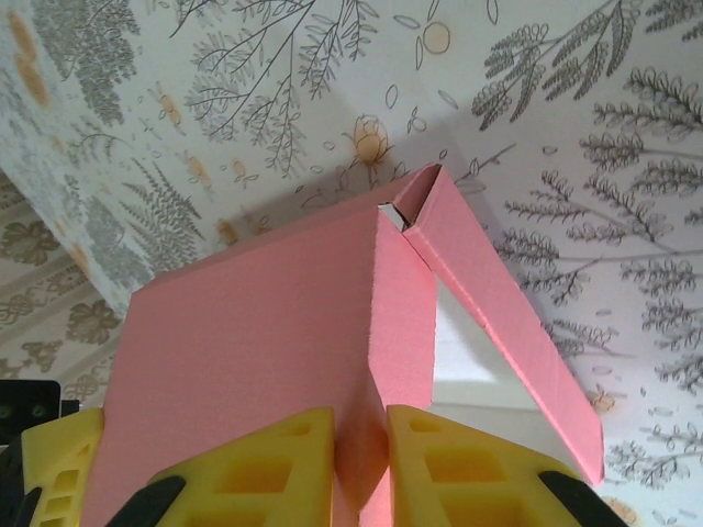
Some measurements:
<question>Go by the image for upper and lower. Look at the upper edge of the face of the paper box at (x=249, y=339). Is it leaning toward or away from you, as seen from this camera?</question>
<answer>away from me</answer>
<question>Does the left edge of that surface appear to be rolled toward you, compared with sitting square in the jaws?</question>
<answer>no</answer>
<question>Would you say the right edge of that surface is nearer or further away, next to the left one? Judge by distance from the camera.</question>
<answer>nearer</answer>
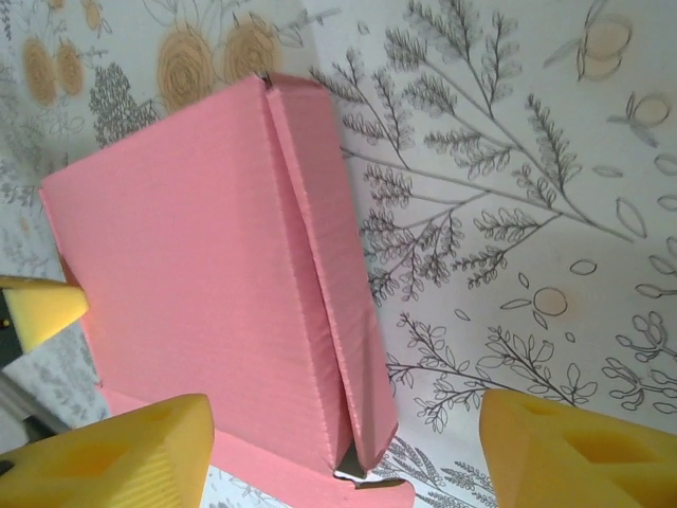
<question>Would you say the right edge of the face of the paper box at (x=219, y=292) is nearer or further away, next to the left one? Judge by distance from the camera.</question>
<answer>nearer</answer>
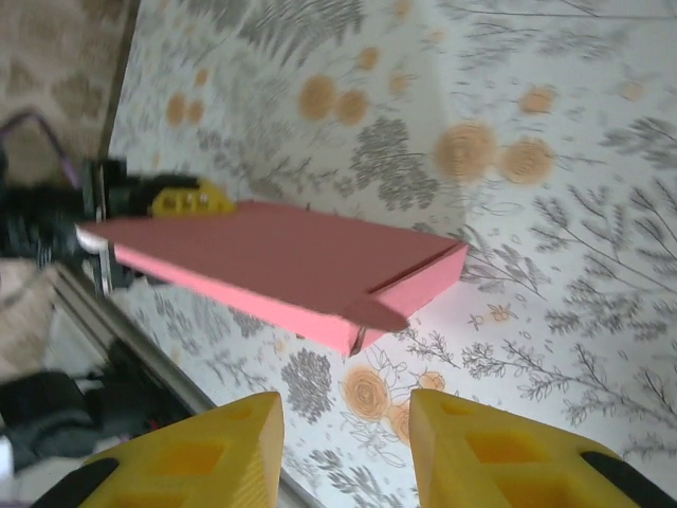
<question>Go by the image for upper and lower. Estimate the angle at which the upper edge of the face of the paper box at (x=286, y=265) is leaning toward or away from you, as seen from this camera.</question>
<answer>away from me by 70°</answer>
